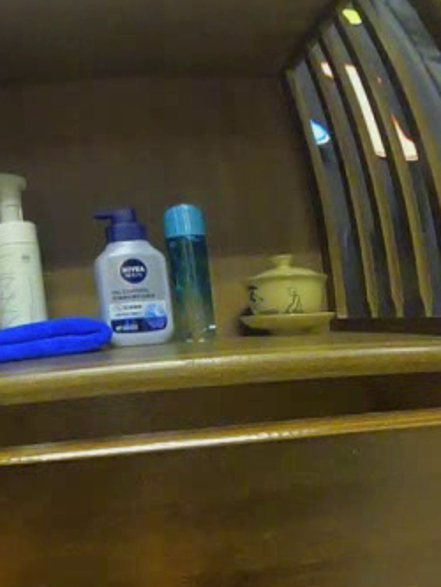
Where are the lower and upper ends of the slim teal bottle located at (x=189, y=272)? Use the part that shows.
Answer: (x=197, y=341) and (x=180, y=203)
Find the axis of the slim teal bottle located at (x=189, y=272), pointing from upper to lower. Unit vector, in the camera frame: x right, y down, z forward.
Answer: [0.08, 1.00, -0.02]
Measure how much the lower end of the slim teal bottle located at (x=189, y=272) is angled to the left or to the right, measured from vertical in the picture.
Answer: right by 7°
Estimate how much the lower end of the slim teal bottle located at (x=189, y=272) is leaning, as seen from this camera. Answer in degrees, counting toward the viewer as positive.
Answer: 4
